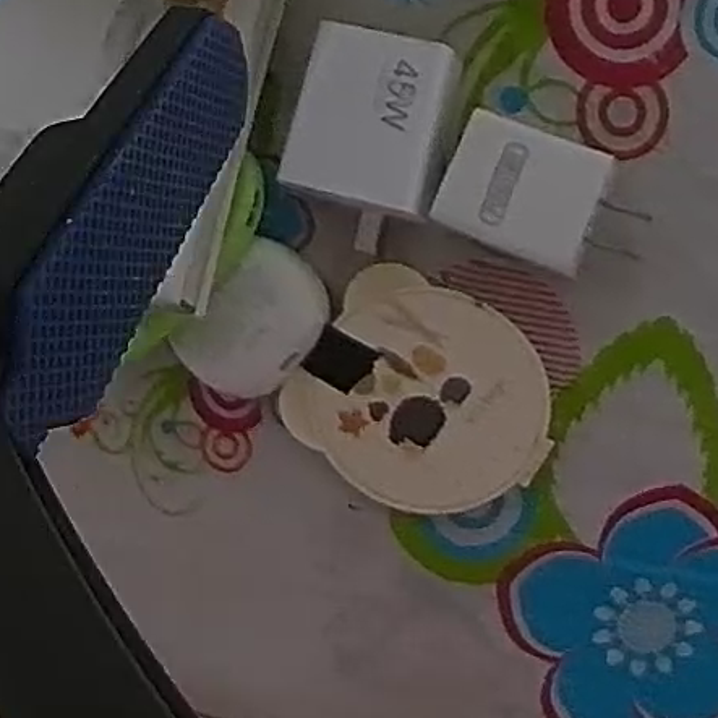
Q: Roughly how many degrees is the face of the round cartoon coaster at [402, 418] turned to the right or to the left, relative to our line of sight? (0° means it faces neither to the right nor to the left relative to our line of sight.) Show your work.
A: Normal (right, down, forward): [-0.24, -0.03, -0.97]
Result: 12 degrees left
